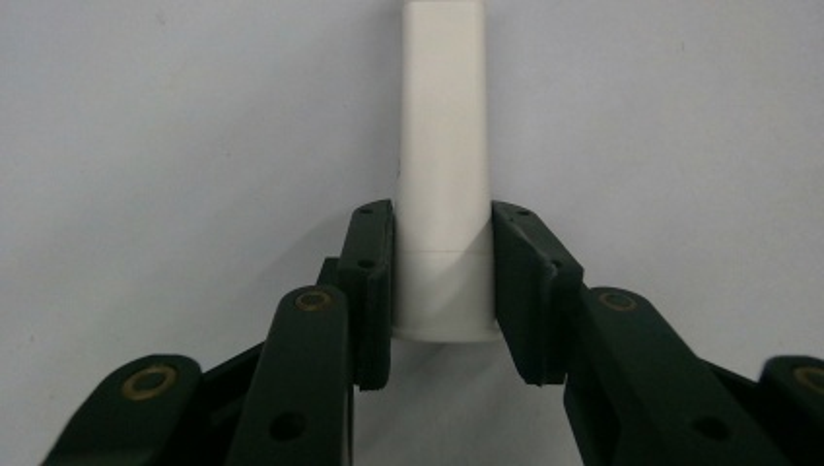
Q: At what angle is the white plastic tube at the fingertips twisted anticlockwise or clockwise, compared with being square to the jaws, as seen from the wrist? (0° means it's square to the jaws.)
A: Clockwise by 2°.
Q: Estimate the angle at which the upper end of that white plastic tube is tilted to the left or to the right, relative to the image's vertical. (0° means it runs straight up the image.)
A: Right by 1°.
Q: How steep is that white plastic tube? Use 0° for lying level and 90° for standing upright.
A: 3°.
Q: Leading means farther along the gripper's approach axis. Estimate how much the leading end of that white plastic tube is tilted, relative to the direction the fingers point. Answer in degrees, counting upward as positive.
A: 71
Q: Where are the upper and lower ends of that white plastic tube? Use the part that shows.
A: (449, 0) and (440, 341)
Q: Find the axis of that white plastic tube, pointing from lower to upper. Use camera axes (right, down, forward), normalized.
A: (0.03, -1.00, 0.03)
